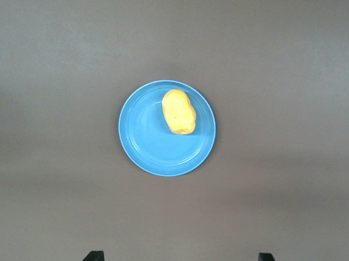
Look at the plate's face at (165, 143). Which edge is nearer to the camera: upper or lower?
Upper.
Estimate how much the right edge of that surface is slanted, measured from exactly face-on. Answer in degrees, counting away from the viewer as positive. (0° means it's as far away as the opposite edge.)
-6
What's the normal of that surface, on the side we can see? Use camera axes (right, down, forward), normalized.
x=-0.07, y=0.10, z=-0.99
